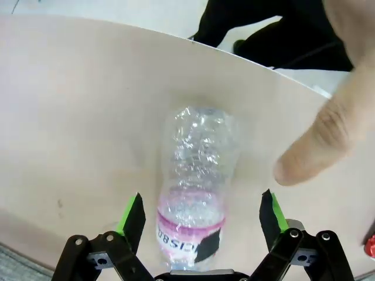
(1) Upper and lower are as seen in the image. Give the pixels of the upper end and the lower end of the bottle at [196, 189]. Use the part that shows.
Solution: [210, 108] and [182, 271]
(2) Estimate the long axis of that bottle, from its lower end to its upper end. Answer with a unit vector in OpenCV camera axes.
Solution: x=0.16, y=-0.99, z=0.01
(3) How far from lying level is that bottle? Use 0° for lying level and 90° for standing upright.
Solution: 13°
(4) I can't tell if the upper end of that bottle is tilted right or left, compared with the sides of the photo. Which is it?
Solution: Right
